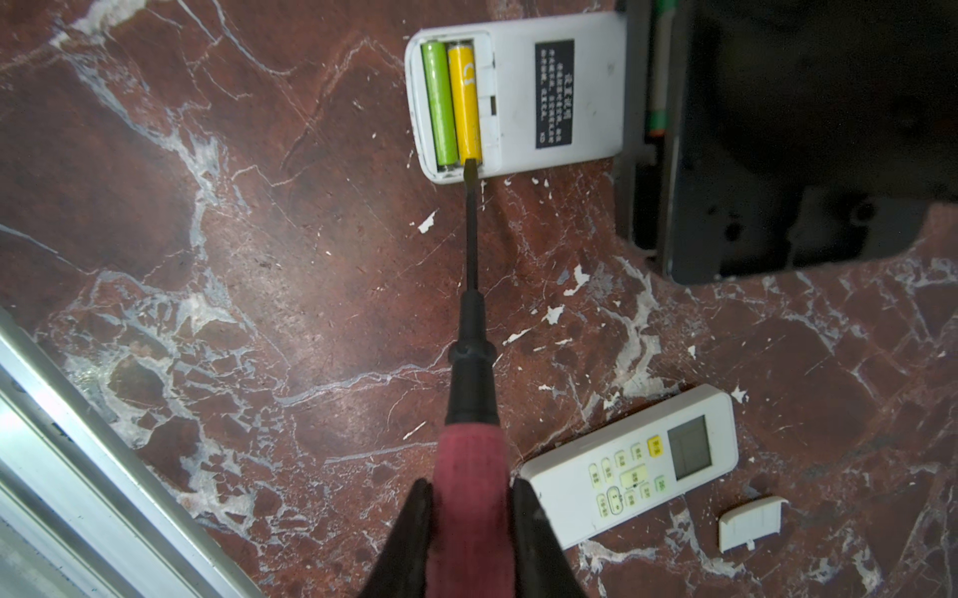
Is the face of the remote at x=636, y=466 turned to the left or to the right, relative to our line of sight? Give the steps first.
Normal (right, down, forward): x=0.19, y=0.20, z=-0.96
Result: Right
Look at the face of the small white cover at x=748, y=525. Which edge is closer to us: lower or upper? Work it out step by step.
Normal (right, down, forward): x=0.19, y=0.30, z=-0.94
Result: Upper
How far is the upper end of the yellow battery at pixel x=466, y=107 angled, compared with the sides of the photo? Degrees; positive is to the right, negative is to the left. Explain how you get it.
Ends: upper x=461, y=43; lower x=470, y=163
Result: -4
